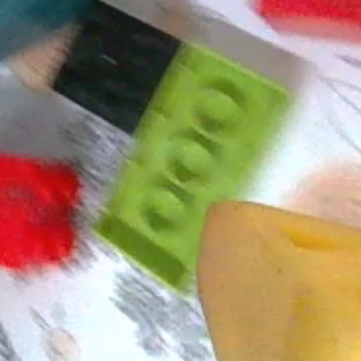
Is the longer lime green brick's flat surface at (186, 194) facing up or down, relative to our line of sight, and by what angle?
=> 2 degrees up
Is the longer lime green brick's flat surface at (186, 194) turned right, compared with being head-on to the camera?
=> nope
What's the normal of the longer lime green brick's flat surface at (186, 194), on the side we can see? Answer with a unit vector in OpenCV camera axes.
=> x=-0.23, y=-0.05, z=-0.97
